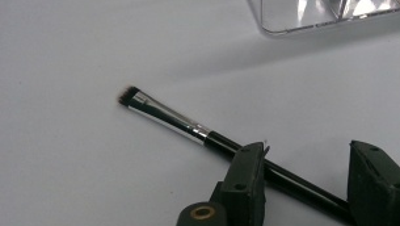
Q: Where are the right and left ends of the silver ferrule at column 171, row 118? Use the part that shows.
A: column 206, row 137 and column 131, row 98
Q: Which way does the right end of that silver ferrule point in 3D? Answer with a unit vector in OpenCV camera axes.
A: [0.79, 0.40, -0.46]
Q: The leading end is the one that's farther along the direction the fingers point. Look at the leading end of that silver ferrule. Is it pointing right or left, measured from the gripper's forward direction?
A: left
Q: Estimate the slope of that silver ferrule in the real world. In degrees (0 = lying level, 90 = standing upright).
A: 1°
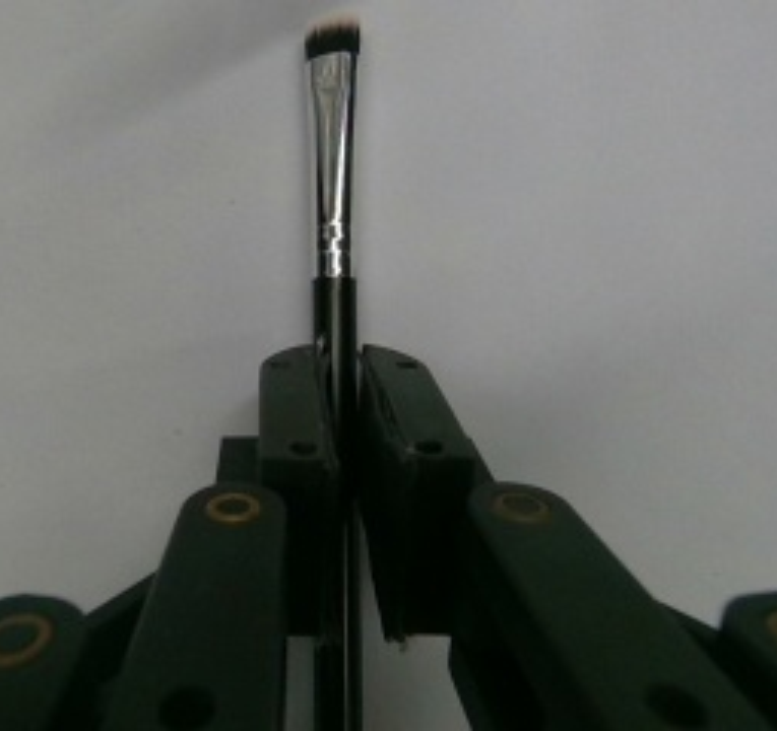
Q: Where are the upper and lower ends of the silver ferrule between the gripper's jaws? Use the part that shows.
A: column 332, row 54 and column 333, row 275
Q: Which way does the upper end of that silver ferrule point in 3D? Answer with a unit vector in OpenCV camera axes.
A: [-0.01, -0.99, 0.13]
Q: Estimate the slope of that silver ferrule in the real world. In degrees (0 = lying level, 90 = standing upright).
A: 1°
